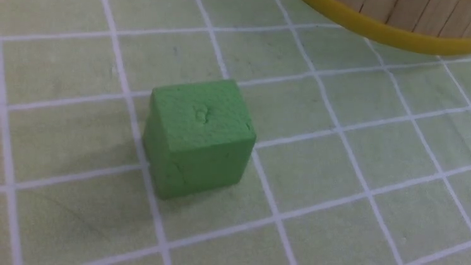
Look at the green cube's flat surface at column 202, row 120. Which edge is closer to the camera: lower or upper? Lower.
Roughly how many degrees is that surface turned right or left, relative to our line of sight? 11° right.
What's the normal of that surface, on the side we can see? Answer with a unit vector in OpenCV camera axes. [0.19, -0.58, -0.79]
